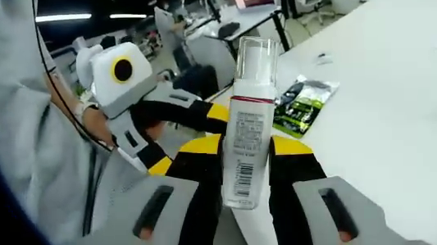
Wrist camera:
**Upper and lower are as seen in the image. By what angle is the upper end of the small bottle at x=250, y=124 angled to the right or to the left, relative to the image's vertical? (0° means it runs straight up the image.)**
Right by 8°

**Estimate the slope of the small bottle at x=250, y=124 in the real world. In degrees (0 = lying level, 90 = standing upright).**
47°

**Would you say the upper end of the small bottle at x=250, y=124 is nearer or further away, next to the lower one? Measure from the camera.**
Nearer

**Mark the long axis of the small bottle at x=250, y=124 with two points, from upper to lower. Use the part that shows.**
x=260, y=38 and x=238, y=208

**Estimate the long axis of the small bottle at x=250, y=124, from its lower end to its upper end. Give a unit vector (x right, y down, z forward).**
[0.12, -0.97, -0.21]

